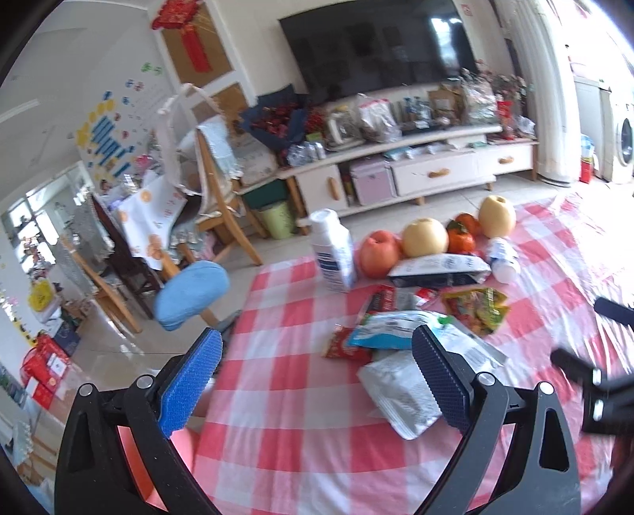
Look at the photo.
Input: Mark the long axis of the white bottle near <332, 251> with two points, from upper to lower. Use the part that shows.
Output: <320, 209> and <345, 292>
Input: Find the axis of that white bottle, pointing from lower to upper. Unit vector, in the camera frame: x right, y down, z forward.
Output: (-0.28, -0.84, -0.46)
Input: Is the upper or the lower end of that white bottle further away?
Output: The lower end
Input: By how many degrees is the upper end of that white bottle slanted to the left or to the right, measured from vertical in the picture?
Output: 17 deg to the left
